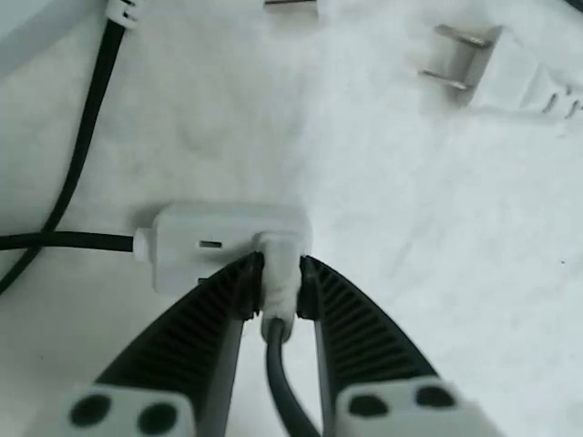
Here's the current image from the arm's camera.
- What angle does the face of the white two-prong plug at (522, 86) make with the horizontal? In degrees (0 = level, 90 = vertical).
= 5 deg
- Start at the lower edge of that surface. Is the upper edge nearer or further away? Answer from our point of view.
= Nearer
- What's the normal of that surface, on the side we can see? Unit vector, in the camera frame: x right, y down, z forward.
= [0.02, 0.42, -0.91]
